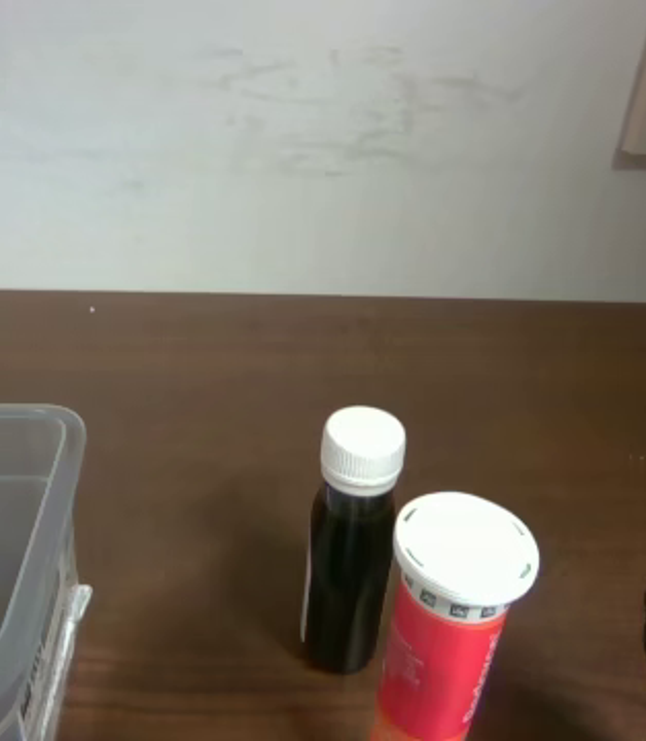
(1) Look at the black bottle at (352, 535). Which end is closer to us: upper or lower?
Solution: Upper.
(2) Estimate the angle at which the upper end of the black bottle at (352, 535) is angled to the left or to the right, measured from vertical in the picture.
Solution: 6° right.
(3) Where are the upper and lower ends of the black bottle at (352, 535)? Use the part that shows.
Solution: (366, 408) and (336, 672)
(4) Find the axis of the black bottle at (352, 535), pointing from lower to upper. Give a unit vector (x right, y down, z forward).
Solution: x=0.07, y=-0.90, z=-0.44
